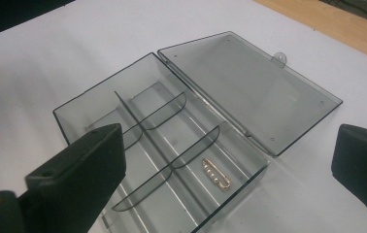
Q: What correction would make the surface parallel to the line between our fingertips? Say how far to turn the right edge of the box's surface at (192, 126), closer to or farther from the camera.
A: Turn it 6° farther from the camera.
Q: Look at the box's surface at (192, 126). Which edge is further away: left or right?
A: Left.
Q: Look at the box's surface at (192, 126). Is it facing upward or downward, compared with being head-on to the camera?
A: Up.
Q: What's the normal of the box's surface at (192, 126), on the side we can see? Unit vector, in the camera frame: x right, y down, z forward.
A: (-0.18, -0.53, -0.83)
